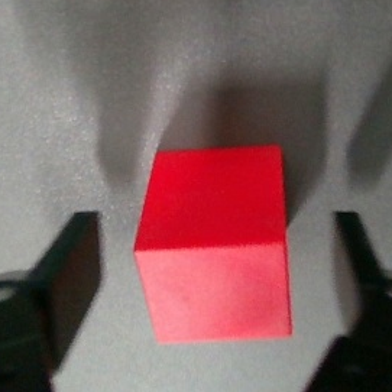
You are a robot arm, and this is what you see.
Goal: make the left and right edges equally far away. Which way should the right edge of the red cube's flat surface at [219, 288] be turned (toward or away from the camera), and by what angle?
turn it 4° away from the camera
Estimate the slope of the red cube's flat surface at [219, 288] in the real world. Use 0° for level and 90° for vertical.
4°
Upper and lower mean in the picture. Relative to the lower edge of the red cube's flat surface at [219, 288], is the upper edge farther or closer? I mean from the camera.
closer
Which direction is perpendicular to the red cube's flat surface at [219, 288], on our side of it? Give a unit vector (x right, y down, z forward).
x=-0.08, y=0.64, z=-0.76
